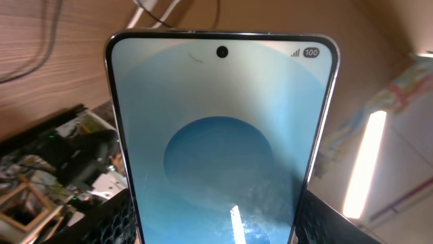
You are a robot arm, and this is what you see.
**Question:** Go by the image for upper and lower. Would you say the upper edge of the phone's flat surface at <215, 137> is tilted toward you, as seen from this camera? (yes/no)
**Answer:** Yes.

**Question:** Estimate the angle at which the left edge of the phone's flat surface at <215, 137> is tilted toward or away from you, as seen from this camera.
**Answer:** 1 degree away.

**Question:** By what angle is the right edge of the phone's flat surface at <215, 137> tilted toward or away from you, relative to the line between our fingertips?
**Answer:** 1 degree toward.

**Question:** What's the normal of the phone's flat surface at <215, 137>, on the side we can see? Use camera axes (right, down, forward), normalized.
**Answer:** (-0.02, 0.40, -0.92)

